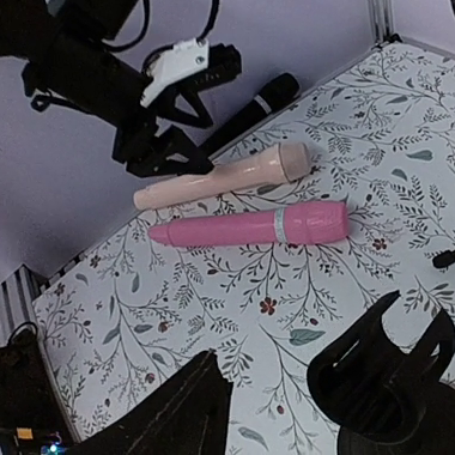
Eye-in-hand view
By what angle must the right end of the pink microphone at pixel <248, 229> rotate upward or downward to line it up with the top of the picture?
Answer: Turn it down by 4°
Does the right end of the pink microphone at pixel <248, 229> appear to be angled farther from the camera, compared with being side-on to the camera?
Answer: No
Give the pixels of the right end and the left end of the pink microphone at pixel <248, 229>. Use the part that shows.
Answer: <348, 221> and <149, 236>
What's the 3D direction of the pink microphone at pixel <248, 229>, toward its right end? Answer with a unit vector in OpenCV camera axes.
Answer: x=0.87, y=-0.07, z=-0.48
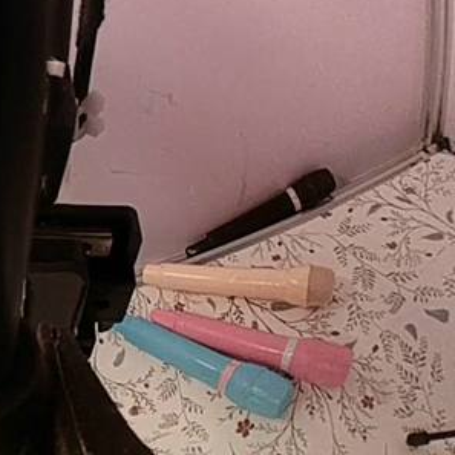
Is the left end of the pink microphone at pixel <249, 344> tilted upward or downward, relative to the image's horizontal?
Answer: Up
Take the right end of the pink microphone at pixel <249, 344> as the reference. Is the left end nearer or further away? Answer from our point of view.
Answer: Further away
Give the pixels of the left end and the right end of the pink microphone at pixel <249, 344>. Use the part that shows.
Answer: <152, 313> and <348, 370>
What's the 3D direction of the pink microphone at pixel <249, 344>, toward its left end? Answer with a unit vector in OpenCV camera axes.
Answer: x=-0.91, y=-0.19, z=0.36
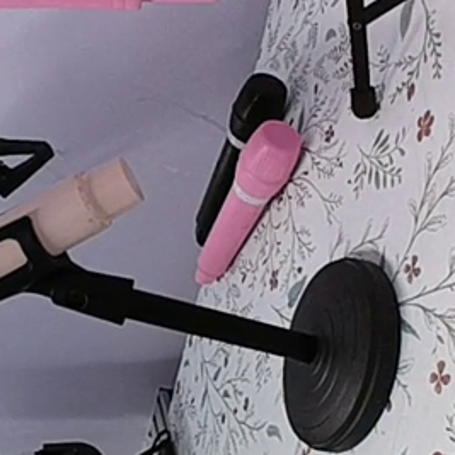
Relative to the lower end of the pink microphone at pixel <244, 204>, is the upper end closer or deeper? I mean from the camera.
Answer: Closer
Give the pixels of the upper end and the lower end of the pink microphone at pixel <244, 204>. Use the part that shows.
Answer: <287, 124> and <201, 284>
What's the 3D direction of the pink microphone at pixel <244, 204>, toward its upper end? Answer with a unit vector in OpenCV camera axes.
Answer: x=0.29, y=-0.55, z=-0.79
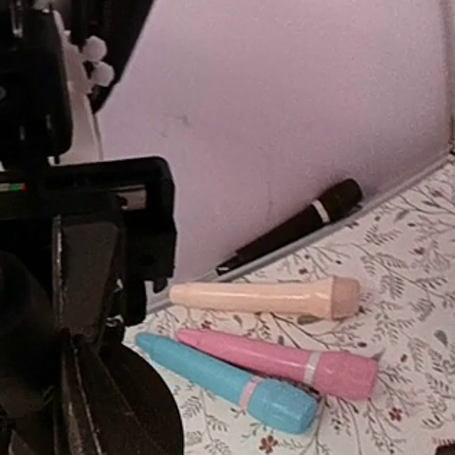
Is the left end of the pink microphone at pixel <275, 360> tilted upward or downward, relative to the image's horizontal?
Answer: Up
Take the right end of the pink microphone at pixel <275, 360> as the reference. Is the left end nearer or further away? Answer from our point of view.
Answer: Further away
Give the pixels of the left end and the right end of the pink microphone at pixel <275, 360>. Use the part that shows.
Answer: <177, 333> and <375, 382>
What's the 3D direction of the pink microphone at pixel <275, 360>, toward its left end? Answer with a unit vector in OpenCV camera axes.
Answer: x=-0.86, y=-0.11, z=0.49
